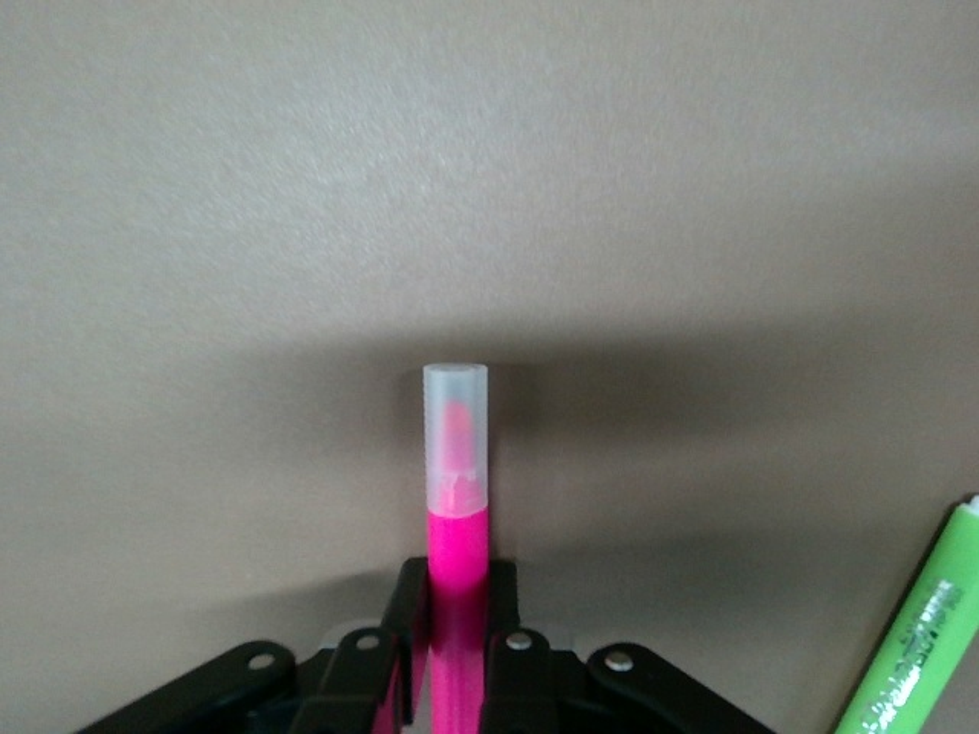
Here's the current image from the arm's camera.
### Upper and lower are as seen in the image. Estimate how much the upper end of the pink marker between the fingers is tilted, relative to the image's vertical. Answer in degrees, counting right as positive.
-1

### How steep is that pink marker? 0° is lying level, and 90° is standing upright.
0 degrees.

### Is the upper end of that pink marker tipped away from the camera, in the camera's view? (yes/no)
No.

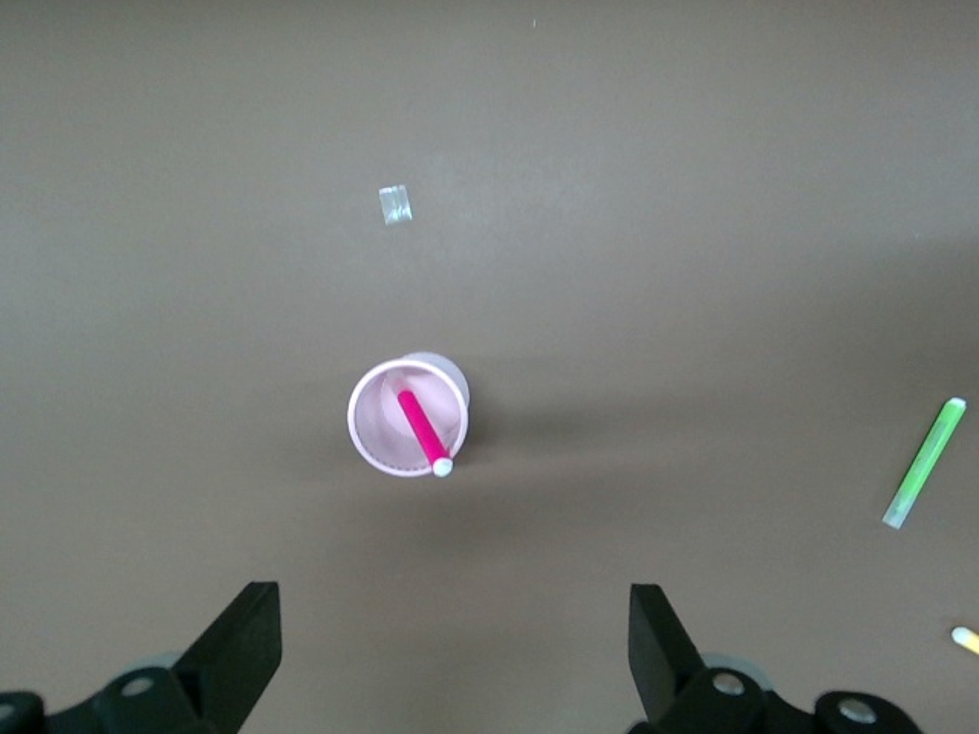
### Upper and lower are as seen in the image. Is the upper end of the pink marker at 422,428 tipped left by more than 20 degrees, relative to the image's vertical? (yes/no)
Yes.

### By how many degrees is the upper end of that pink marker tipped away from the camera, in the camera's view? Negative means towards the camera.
48

